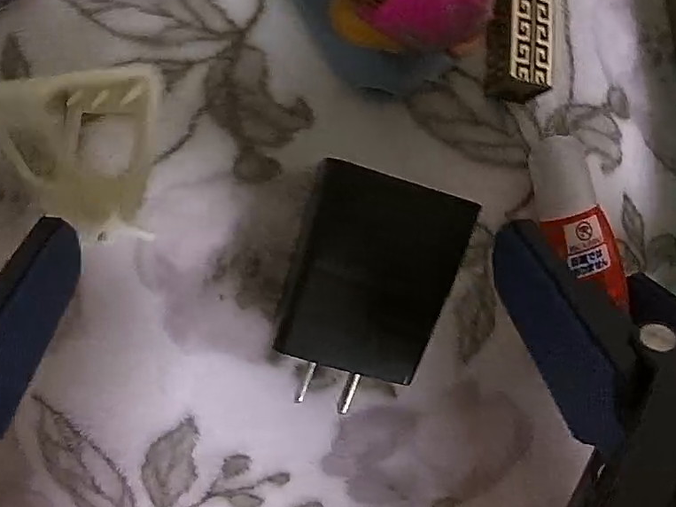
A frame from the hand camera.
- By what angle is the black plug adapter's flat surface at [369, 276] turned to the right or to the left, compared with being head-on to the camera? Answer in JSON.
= {"direction": "right", "degrees": 9}
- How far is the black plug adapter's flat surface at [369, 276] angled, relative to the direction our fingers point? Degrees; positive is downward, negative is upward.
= -26
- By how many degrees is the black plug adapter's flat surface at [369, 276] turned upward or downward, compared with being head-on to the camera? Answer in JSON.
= {"direction": "down", "degrees": 10}
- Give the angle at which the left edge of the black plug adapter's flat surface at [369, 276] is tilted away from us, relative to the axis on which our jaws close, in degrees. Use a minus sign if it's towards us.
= 1
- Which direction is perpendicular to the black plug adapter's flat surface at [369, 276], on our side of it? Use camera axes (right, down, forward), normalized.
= [0.09, 0.14, -0.99]
